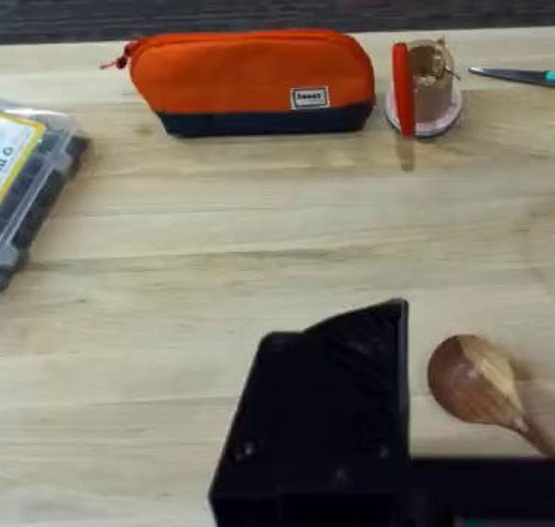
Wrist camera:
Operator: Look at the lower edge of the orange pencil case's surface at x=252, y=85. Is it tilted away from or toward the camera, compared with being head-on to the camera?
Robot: Away
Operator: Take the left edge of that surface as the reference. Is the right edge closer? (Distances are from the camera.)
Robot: Yep
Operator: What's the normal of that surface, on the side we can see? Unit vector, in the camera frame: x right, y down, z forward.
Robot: [-0.09, 0.76, -0.64]
